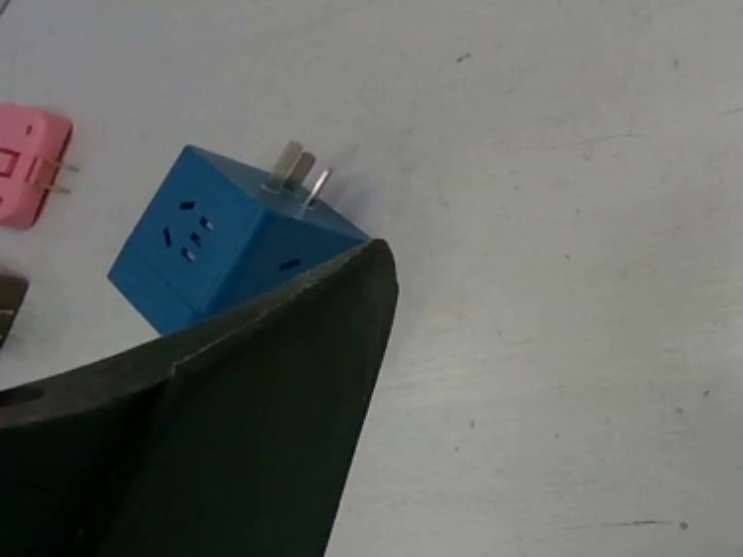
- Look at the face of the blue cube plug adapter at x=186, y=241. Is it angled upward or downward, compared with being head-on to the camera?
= upward
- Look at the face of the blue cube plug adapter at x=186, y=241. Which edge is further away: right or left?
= the left edge
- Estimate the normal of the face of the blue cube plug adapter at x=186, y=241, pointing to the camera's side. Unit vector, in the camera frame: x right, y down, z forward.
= (-0.64, -0.16, -0.75)
